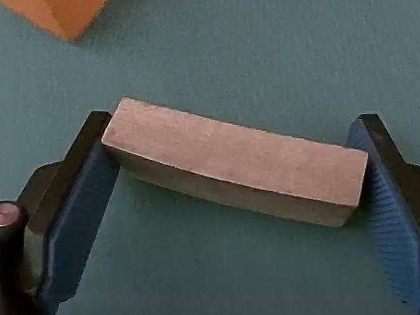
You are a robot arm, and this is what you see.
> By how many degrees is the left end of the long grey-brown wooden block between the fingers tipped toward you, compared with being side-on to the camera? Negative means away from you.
-7
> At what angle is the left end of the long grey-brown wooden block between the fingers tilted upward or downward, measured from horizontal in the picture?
Upward by 14 deg
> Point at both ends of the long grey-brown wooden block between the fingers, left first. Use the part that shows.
[103, 130] and [363, 195]
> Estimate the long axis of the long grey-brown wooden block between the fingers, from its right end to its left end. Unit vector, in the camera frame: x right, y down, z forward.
[-0.95, -0.25, 0.17]
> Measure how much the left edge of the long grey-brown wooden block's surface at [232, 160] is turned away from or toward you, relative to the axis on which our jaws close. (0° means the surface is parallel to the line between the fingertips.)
Away from me by 3 deg
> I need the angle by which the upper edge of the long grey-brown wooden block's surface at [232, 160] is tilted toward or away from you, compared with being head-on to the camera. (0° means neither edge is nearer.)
Away from me by 18 deg
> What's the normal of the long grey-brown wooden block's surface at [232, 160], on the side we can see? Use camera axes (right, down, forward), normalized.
[-0.09, -0.32, -0.94]
